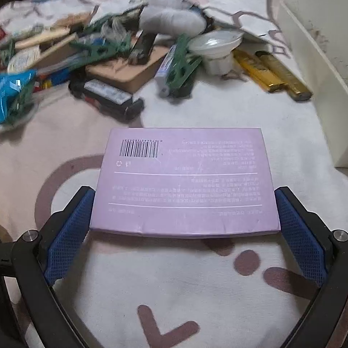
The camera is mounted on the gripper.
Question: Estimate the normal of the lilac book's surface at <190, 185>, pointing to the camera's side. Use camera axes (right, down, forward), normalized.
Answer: (-0.07, -0.45, -0.89)

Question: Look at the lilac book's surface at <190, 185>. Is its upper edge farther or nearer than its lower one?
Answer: Farther.

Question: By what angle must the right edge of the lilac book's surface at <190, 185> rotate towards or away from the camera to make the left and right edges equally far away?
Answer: Turn it away from the camera by 1 deg.

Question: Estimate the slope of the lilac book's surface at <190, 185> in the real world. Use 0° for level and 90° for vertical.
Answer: 8 deg.

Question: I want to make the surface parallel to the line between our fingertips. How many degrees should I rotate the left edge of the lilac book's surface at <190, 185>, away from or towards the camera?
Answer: Turn it towards the camera by 2 deg.

